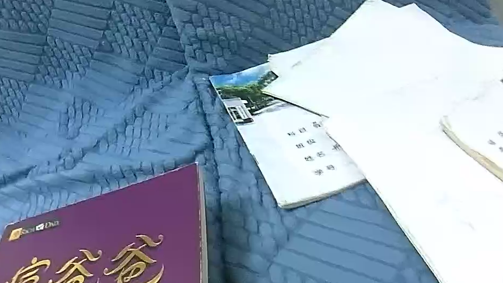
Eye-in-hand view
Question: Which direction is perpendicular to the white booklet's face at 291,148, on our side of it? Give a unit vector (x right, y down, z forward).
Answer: (-0.21, -0.78, -0.59)

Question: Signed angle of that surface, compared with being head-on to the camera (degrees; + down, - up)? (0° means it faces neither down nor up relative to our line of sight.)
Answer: -51

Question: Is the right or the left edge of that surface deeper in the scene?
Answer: left

